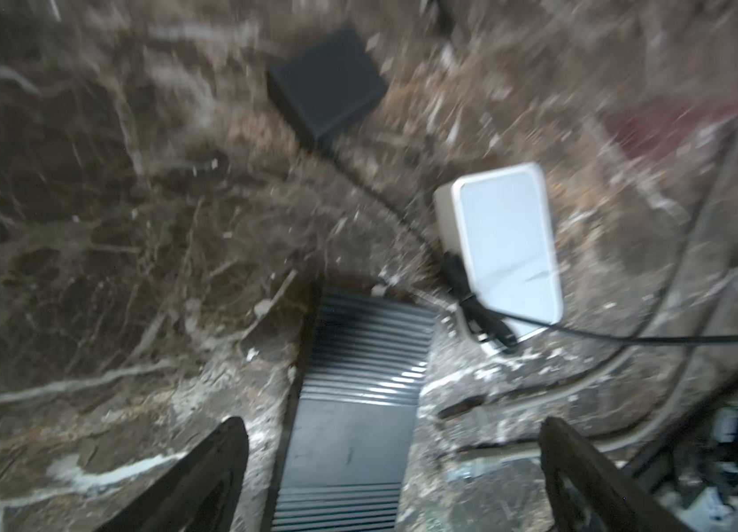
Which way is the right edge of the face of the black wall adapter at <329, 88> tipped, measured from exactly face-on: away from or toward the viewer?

away from the viewer

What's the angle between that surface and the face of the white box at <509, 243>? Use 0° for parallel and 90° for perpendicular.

4°

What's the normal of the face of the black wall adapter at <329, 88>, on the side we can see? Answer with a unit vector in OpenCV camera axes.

(0.26, -0.02, -0.97)

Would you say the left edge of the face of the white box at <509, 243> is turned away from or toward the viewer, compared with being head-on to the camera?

toward the viewer

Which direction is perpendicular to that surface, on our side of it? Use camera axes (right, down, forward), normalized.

(0.30, 0.03, -0.95)

